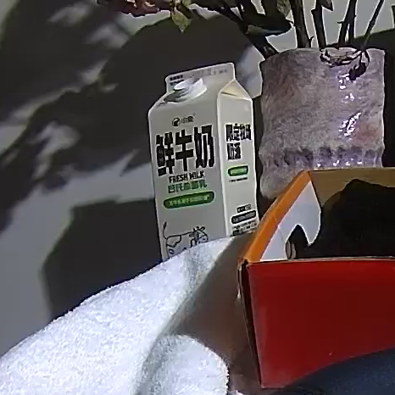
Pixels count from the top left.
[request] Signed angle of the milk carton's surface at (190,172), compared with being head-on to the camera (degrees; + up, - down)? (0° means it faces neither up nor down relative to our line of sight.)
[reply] -3
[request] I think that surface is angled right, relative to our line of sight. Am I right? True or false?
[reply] False
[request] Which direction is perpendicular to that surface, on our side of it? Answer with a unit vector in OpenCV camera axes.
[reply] x=-0.45, y=0.09, z=-0.89
